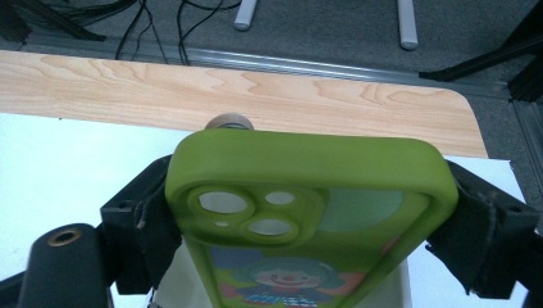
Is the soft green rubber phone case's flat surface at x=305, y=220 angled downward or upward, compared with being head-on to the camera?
down

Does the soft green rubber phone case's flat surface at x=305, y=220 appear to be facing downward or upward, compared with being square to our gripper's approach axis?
down

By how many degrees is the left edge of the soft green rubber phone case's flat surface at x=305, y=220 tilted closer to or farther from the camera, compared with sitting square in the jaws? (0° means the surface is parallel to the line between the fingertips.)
farther by 1°

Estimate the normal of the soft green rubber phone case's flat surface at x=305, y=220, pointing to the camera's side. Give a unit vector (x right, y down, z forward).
[-0.02, 0.71, -0.71]

